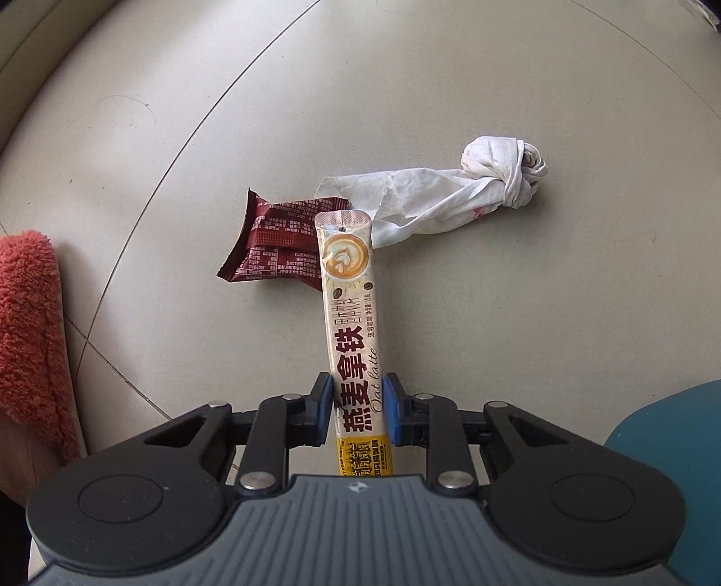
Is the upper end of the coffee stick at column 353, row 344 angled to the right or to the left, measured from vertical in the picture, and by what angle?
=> To the left by 6°.
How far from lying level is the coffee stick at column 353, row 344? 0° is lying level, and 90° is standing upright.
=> 2°.
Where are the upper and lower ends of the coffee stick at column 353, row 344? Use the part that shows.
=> column 341, row 210 and column 367, row 477
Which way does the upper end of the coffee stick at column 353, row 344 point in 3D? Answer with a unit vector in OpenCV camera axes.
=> (-0.10, -0.99, 0.14)
